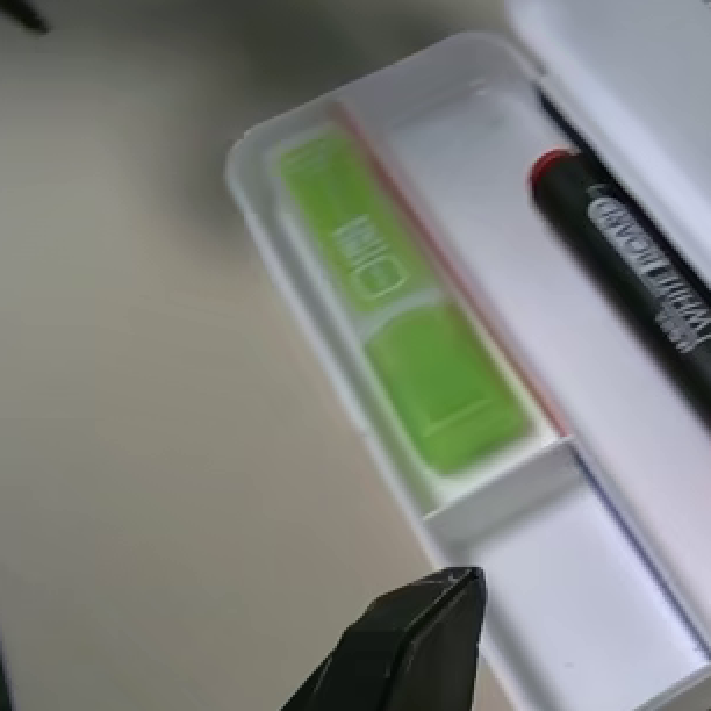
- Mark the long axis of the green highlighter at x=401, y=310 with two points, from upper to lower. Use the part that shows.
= x=307, y=141 and x=484, y=460
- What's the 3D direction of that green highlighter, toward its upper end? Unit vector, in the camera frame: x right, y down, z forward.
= (-0.33, -0.69, 0.64)
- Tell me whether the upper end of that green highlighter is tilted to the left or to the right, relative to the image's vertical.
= To the left
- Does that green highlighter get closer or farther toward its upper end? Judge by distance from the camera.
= Farther
